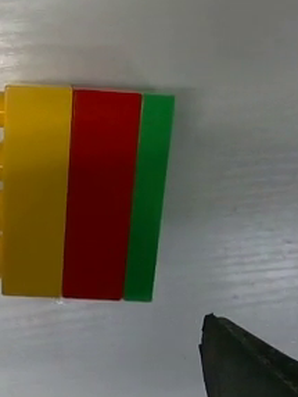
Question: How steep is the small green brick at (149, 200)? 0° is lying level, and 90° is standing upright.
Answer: 0°

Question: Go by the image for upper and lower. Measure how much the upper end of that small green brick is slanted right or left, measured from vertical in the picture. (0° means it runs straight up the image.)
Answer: right by 7°

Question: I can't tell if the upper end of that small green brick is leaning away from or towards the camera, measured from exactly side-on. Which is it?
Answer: towards the camera

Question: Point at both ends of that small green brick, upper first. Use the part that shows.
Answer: (161, 95) and (137, 301)

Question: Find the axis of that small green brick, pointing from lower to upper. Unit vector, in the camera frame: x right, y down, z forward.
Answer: [0.11, -0.97, -0.22]

